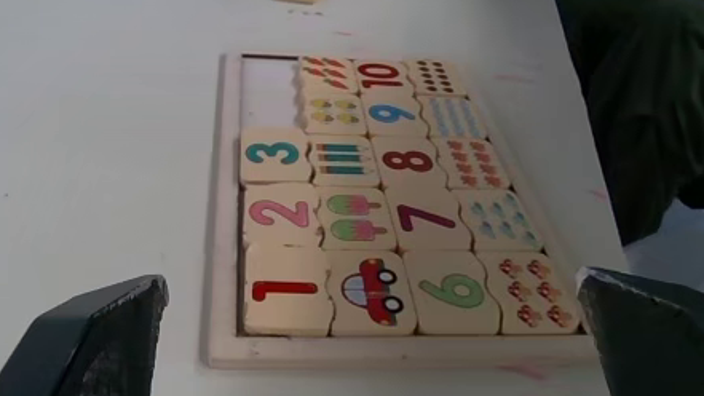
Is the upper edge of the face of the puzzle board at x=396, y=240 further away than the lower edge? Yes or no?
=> Yes.
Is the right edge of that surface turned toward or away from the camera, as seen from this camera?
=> Away from the camera.
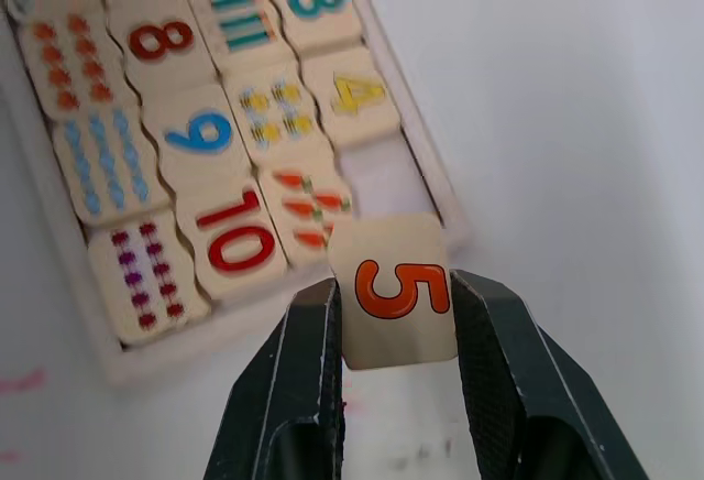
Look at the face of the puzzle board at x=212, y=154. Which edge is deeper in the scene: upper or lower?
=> The upper edge.
